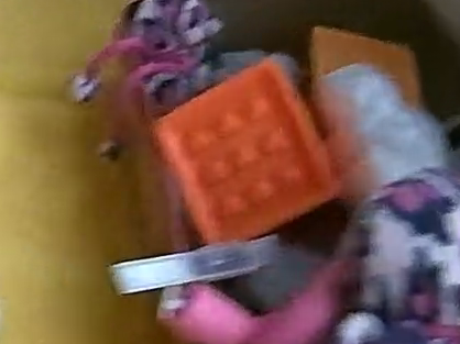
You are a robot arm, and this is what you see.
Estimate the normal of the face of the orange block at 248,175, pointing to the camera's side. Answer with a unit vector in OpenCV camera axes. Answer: [-0.18, 0.00, -0.98]
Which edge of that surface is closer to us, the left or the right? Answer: Right.
